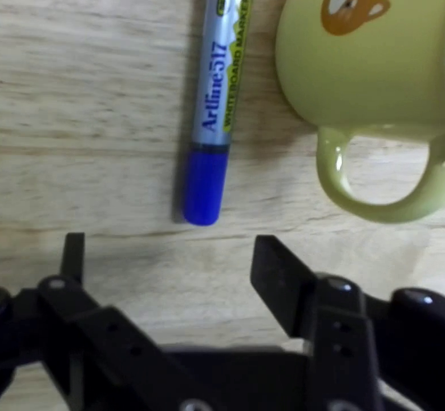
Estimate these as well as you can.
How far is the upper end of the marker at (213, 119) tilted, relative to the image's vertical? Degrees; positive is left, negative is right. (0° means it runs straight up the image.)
-7
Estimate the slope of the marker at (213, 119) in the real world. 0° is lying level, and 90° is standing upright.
0 degrees
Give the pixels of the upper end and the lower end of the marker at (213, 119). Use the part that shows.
(229, 0) and (199, 225)
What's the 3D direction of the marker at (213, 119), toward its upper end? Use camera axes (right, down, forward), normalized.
x=0.13, y=-0.96, z=-0.25
